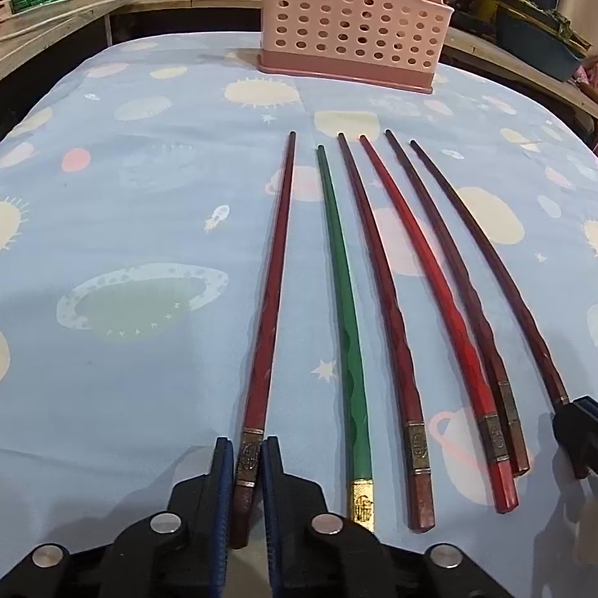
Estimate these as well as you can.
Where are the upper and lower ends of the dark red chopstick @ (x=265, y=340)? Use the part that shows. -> (x=292, y=131) and (x=234, y=548)
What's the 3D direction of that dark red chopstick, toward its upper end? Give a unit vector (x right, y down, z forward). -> [0.07, -0.79, 0.61]
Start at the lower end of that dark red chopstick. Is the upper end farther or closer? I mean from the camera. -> farther
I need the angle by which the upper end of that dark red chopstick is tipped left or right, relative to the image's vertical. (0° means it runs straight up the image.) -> 8 degrees right
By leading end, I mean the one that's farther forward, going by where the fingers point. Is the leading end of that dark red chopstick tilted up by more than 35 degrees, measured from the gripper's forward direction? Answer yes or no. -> yes
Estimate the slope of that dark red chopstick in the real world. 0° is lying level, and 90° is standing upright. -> 0 degrees
